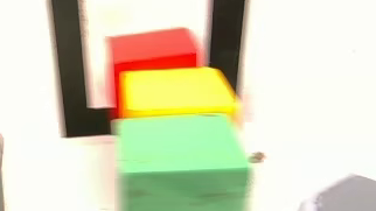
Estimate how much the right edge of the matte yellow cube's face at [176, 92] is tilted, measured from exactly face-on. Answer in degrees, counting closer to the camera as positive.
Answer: 1
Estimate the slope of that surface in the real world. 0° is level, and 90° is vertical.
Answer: 87 degrees
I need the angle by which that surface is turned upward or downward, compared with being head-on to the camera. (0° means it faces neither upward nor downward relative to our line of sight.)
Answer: 64 degrees up
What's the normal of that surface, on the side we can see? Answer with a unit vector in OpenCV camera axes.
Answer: [0.01, -0.89, -0.46]
